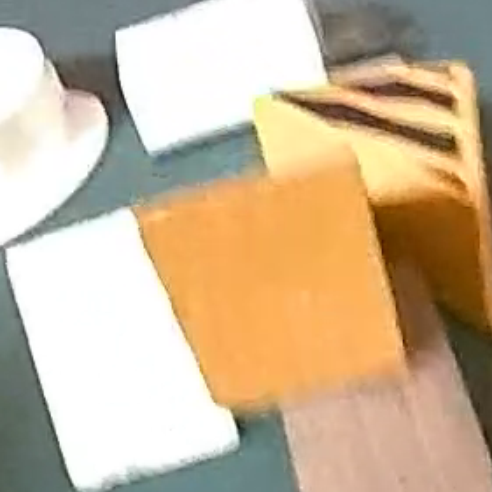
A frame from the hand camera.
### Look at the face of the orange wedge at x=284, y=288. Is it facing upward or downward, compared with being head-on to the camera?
downward

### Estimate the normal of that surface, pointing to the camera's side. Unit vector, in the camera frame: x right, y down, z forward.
[0.05, 0.60, -0.79]

